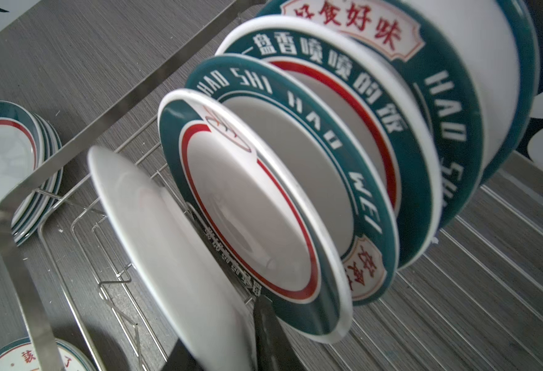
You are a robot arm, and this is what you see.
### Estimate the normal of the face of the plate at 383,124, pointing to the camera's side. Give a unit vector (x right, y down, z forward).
x=-0.60, y=0.41, z=-0.68

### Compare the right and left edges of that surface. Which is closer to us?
Right.

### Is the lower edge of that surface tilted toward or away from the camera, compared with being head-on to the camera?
Away.

